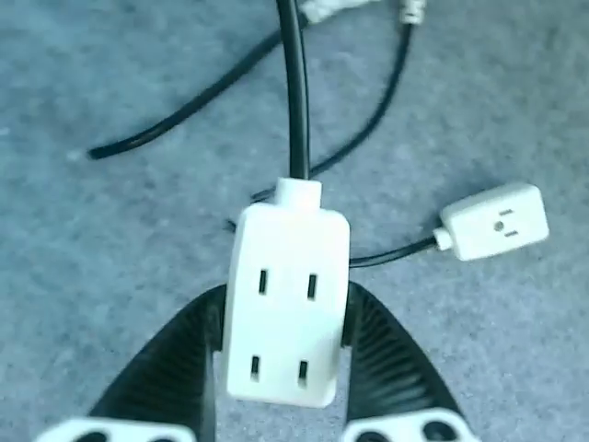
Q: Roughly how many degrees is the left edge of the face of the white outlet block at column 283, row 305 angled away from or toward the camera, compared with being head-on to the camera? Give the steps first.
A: Normal (right, down, forward): (-0.02, -0.01, -1.00)
Result: Away from the camera by 3°.
